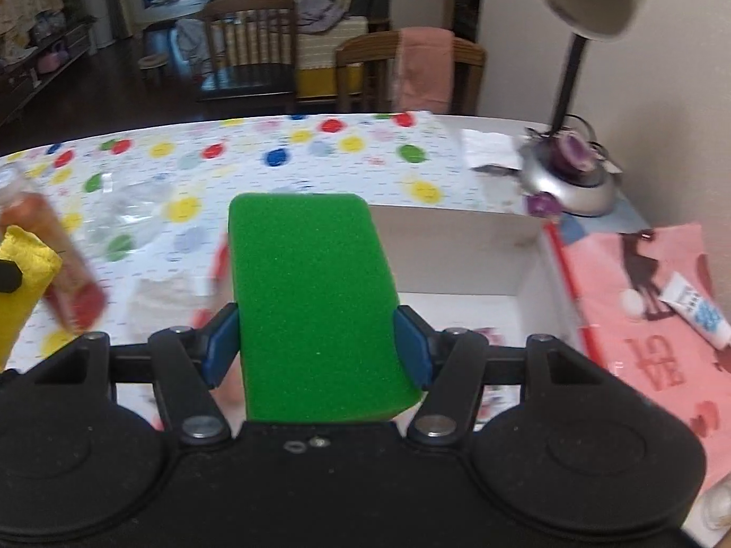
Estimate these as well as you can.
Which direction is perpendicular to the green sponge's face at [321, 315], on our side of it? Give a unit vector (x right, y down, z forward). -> (0.25, -0.52, -0.82)
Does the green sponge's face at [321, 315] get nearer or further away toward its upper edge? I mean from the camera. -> Further away.
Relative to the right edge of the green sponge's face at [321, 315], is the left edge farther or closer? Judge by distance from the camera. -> Closer.
